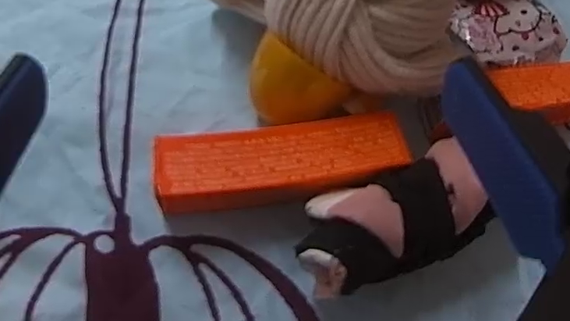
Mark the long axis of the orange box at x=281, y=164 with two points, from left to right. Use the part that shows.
x=153, y=181 and x=407, y=135

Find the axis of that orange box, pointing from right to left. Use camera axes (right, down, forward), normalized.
x=-0.96, y=0.18, z=-0.22

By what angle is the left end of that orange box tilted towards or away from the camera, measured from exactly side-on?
13° towards.

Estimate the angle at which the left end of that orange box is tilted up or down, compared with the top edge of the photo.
10° down.

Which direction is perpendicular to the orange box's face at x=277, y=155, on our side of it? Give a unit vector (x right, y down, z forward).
x=0.16, y=-0.41, z=-0.90

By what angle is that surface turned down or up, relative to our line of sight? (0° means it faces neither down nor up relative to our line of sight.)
25° up.

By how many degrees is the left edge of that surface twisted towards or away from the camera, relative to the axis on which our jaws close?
4° towards.

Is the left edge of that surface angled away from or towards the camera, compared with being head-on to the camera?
Towards.

